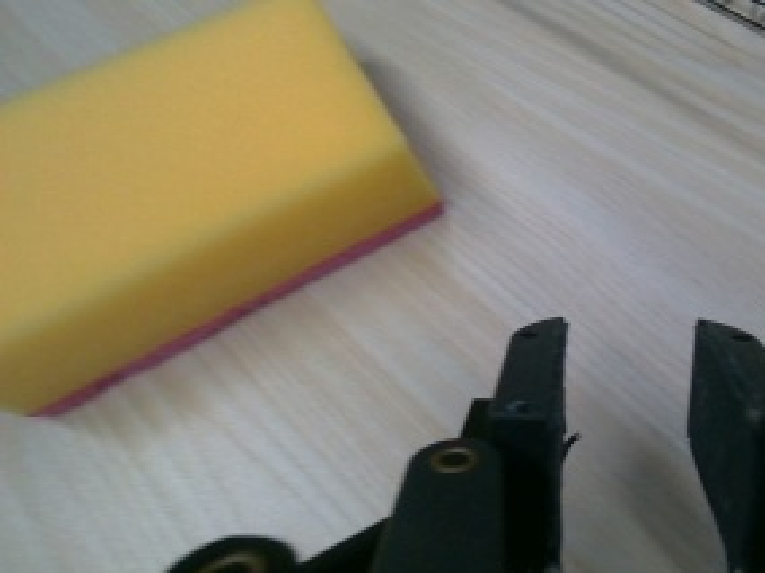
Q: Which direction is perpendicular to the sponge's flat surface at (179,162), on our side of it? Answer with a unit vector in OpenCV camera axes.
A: [-0.31, -0.44, -0.84]
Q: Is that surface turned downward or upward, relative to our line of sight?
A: Up
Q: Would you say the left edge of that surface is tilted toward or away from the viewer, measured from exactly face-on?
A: Away
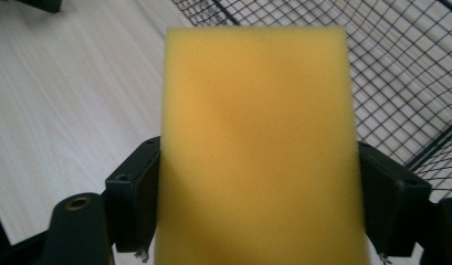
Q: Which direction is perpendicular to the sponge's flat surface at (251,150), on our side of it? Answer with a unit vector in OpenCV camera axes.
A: [-0.02, -0.18, -0.98]
